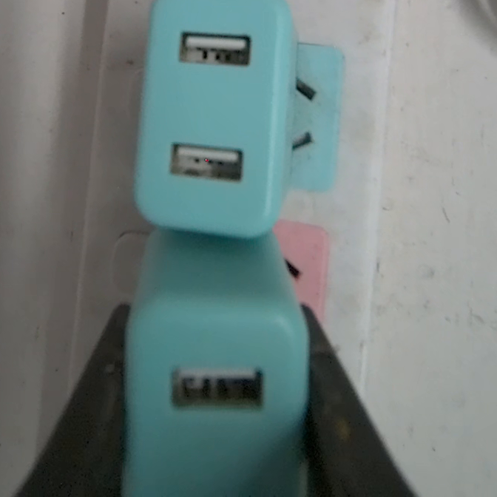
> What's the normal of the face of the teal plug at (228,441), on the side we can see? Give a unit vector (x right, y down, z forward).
x=0.05, y=0.33, z=-0.94
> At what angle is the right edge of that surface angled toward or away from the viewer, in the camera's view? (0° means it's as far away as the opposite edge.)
away by 1°
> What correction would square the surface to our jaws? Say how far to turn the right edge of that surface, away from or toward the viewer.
turn it away from the viewer by 2°
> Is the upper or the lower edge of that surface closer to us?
upper
